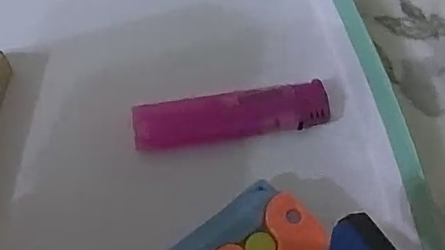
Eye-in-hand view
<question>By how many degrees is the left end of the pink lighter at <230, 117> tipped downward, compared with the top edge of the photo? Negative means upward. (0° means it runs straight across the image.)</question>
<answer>9</answer>
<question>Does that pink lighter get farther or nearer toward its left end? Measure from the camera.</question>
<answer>Nearer.</answer>
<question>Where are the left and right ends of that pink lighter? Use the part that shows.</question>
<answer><133, 132> and <328, 100></answer>
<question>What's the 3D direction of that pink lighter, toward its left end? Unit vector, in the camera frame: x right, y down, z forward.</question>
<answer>x=-0.98, y=0.15, z=-0.14</answer>
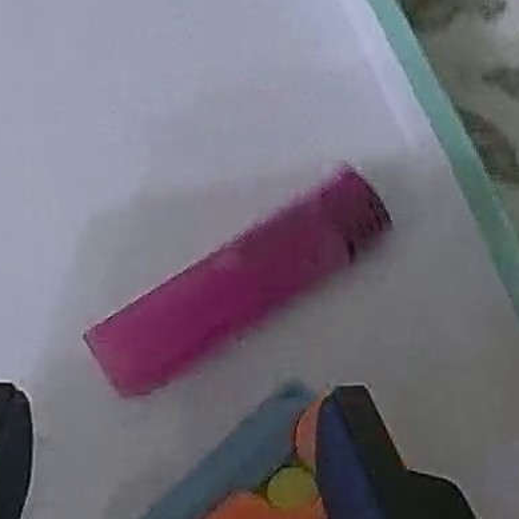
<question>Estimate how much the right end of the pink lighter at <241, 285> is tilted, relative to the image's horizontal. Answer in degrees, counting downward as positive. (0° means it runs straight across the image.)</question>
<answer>-33</answer>
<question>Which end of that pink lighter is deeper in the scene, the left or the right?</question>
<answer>Right.</answer>
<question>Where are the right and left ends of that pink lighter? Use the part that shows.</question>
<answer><378, 194> and <103, 374></answer>
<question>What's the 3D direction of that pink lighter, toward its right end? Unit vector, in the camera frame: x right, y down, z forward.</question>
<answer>x=0.82, y=-0.54, z=0.19</answer>
